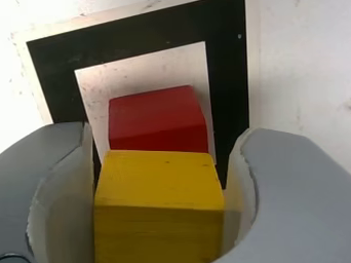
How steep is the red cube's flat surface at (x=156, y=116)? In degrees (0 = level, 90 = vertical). 88°
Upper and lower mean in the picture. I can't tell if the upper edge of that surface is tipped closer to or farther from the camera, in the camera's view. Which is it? farther
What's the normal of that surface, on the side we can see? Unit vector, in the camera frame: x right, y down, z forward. x=-0.11, y=-0.87, z=-0.49
